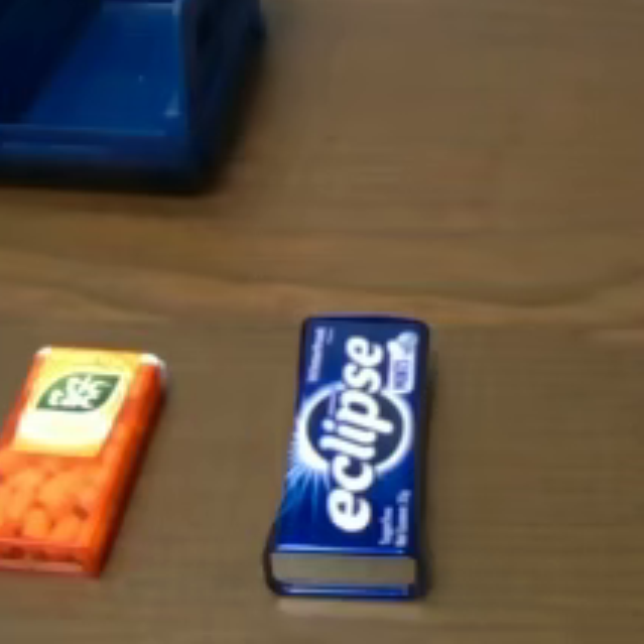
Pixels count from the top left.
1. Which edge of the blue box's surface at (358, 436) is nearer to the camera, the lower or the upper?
lower
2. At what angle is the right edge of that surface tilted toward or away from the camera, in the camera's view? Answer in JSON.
{"direction": "toward", "degrees": 1}
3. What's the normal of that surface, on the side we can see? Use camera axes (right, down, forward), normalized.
[-0.04, -0.67, -0.74]
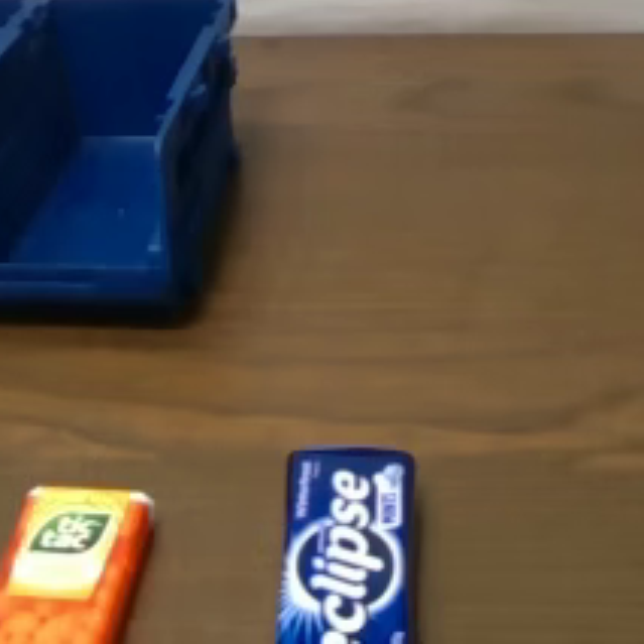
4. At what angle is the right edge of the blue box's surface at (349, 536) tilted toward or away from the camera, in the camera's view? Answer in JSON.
{"direction": "toward", "degrees": 2}
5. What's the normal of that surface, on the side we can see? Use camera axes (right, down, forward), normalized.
[-0.05, -0.75, -0.65]
